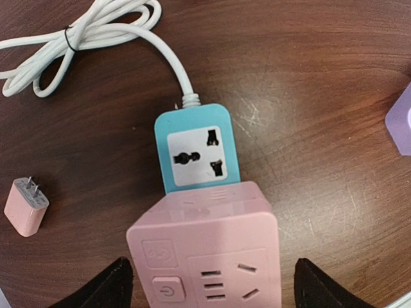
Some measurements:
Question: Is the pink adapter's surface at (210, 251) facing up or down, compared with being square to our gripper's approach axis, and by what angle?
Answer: 20 degrees up.

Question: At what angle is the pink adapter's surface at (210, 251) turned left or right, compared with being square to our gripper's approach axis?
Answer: 3 degrees left.

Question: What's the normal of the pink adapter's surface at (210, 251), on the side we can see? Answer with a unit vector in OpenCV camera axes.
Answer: x=-0.09, y=0.04, z=-1.00

